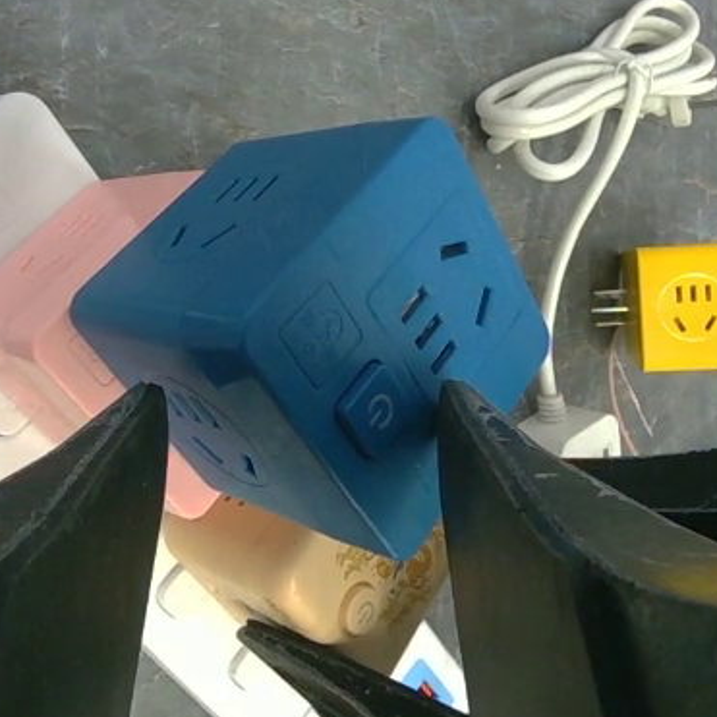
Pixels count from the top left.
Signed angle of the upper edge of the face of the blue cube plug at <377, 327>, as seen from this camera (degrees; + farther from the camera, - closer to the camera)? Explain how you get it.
Normal (right, down, forward): x=0.65, y=0.12, z=-0.75
Result: -7
